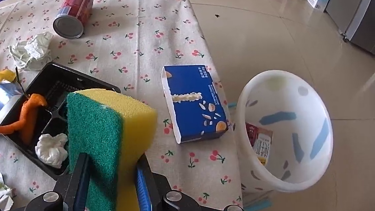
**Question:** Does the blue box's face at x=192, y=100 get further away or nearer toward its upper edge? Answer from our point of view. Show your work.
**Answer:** Normal (right, down, forward): [0.28, -0.51, -0.82]
Result: Further away.

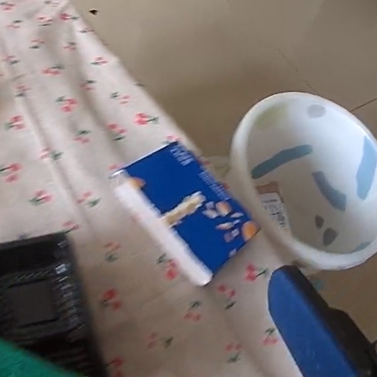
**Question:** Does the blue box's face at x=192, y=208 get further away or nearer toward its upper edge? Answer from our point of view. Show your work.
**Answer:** Normal (right, down, forward): [0.36, -0.55, -0.76]
Result: Further away.

